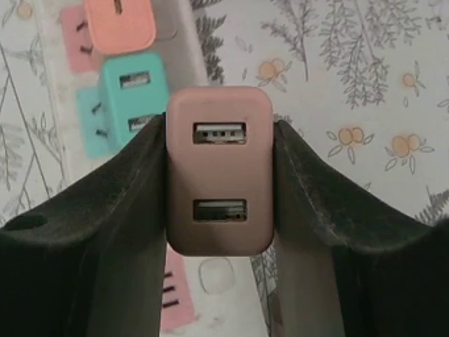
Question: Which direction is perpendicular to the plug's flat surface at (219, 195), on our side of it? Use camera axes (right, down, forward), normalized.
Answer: (0.03, 0.25, -0.97)

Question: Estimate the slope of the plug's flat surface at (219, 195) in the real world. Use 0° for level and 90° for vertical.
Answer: 20°

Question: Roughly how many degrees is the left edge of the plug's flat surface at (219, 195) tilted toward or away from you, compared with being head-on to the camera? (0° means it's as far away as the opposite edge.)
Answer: 1° toward

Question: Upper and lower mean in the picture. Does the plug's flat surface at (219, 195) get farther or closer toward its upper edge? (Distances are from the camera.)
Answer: closer

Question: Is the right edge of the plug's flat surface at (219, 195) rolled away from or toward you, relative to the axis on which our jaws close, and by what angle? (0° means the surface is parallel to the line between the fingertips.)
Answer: 3° away

